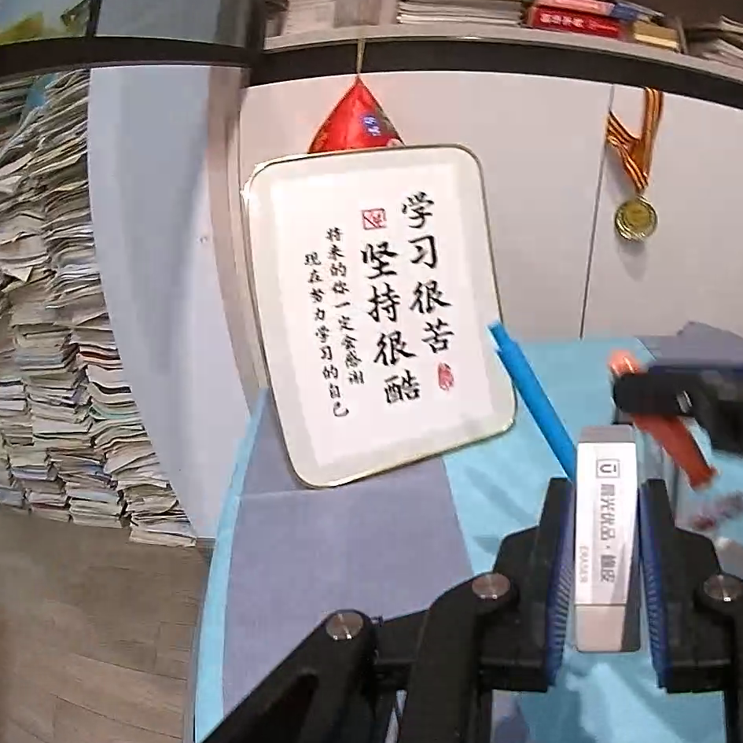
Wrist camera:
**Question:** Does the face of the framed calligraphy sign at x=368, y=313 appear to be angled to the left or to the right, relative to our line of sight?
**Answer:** to the right

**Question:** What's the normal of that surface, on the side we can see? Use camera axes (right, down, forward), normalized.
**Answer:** [0.16, 0.05, -0.99]

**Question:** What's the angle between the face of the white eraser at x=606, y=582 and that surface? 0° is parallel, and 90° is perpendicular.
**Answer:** 51°

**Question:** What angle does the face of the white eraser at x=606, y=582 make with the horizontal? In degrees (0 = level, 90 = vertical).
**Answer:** 33°

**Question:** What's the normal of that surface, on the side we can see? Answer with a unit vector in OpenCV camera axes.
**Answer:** [-0.44, -0.50, -0.74]

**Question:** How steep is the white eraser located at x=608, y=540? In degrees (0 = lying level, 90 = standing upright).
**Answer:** 29°

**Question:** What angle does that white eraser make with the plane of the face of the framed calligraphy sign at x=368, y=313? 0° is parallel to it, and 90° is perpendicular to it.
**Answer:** 27°

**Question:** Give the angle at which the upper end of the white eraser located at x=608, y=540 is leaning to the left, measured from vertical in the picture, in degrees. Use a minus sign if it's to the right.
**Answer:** 0

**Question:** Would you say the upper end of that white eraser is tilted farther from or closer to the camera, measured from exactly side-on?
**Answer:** farther from the camera

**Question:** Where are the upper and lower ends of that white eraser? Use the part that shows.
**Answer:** x=609, y=425 and x=607, y=653

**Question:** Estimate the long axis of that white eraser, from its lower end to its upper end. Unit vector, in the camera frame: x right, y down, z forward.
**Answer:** [0.26, -0.84, 0.47]

